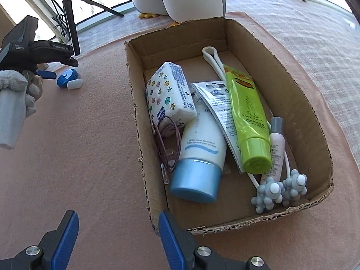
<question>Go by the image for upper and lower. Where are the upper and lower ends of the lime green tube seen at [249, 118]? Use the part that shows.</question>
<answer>[233, 63] and [256, 174]</answer>
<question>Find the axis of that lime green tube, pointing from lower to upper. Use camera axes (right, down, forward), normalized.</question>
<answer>x=0.14, y=-0.70, z=0.70</answer>
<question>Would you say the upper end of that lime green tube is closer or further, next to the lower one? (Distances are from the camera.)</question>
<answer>Further</answer>
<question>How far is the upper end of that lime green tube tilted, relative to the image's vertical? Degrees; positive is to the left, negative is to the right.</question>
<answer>12</answer>
